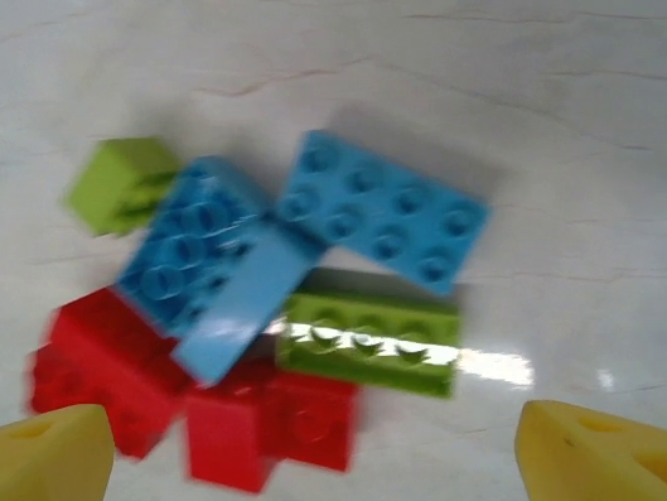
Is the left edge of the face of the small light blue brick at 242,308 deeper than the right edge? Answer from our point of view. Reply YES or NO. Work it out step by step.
Normal (right, down, forward): x=-0.25, y=0.23, z=-0.94
Result: YES
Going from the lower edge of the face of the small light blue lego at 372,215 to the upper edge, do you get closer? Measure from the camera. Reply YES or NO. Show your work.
Normal (right, down, forward): x=-0.25, y=0.21, z=-0.95
Result: YES
